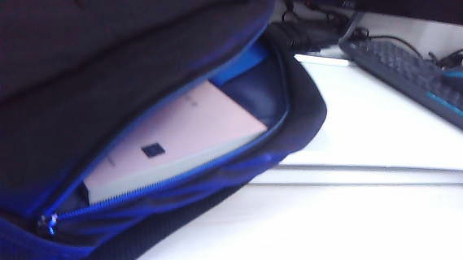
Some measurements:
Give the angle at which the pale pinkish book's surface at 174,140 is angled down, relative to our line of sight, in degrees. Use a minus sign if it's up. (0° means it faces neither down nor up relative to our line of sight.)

-53

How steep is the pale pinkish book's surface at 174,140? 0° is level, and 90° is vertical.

7 deg

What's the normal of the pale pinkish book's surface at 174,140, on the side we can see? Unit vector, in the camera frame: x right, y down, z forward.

x=0.05, y=-0.82, z=-0.58

